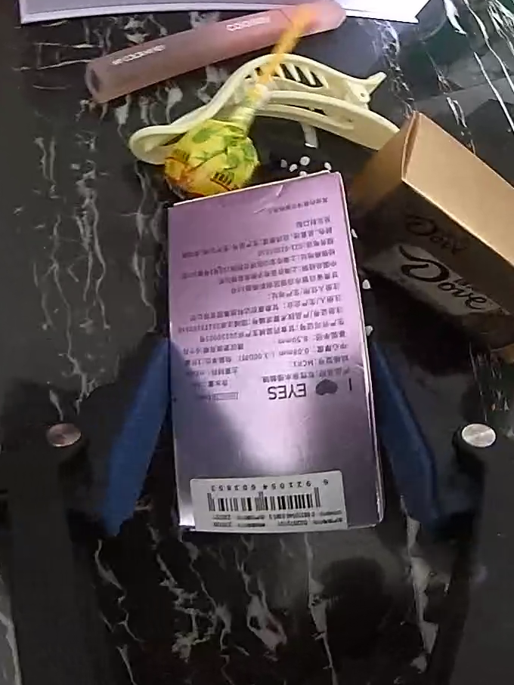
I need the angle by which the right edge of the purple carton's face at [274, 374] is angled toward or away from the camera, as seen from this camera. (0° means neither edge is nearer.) toward by 7°
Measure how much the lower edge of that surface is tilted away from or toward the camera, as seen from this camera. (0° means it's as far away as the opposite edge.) toward by 5°
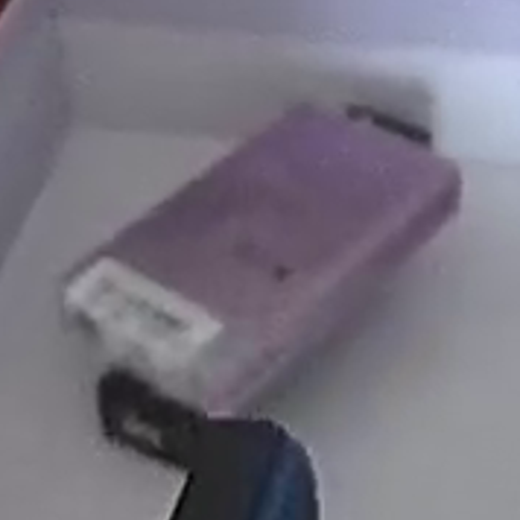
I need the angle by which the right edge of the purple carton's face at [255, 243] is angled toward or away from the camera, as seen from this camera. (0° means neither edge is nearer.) toward by 6°
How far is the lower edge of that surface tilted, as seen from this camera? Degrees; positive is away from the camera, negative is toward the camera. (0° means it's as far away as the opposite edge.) -48
